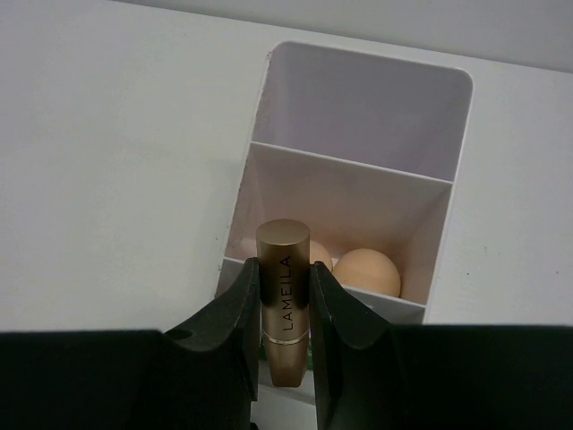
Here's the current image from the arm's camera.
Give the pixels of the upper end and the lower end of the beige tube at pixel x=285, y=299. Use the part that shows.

x=284, y=219 and x=286, y=386

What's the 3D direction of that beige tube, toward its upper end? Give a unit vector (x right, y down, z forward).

(-0.01, -0.92, -0.40)

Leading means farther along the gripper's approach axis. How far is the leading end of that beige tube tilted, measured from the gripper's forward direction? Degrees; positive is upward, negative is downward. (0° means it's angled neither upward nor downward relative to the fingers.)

65

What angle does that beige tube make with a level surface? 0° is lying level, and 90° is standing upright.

51°

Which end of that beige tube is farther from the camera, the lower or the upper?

Lower

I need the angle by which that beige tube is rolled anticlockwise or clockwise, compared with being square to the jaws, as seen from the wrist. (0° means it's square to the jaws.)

0°

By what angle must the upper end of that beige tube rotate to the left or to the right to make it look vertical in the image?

Turn it right by 1°

